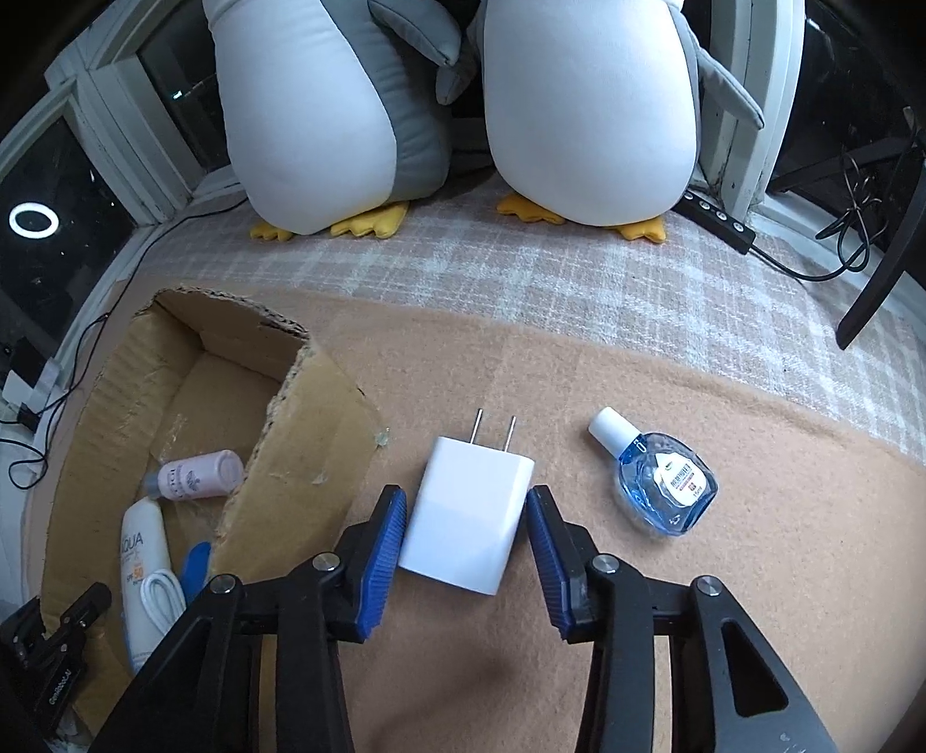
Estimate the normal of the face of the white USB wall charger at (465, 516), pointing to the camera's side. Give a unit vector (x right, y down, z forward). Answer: (-0.15, -0.46, -0.88)
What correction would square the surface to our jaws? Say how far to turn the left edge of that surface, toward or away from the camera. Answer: Turn it toward the camera by 9°.
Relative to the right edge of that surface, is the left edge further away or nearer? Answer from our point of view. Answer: Further away.
